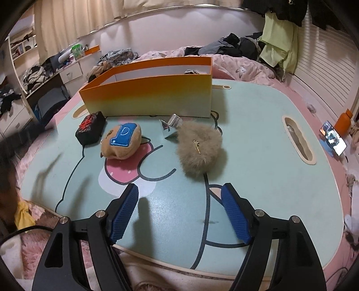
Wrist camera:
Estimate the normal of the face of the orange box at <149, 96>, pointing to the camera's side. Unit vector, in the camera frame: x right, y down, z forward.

[-0.18, 0.76, -0.62]

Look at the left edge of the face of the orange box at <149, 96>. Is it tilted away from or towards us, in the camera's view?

away

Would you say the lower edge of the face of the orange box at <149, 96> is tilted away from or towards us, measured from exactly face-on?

away

